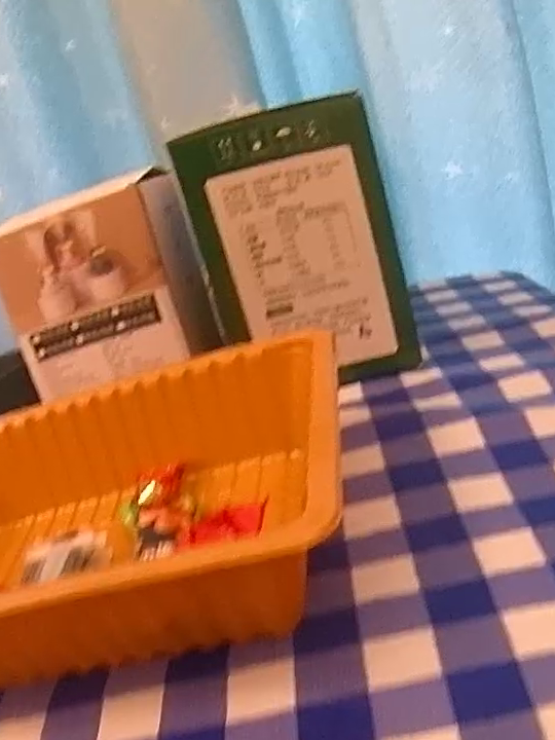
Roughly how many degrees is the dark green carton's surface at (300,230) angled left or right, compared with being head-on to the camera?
5° right

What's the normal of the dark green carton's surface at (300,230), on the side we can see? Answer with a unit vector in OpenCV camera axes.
[0.06, 0.28, -0.96]

